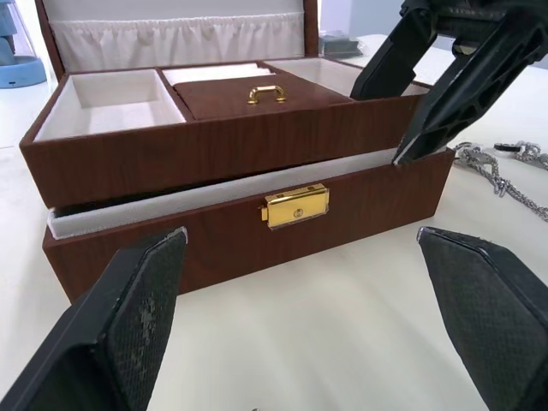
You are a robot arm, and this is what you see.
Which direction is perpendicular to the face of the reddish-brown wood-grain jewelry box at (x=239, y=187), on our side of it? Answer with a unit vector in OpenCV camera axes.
(0.38, 0.42, -0.83)

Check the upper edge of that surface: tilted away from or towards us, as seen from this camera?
towards us

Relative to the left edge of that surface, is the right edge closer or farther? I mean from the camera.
farther

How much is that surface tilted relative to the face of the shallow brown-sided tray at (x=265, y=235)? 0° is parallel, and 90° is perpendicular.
7 deg

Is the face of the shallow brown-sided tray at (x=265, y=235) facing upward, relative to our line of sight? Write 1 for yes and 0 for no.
0

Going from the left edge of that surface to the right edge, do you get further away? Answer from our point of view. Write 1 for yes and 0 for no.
1

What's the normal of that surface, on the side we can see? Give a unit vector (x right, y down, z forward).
(0.38, 0.52, -0.76)

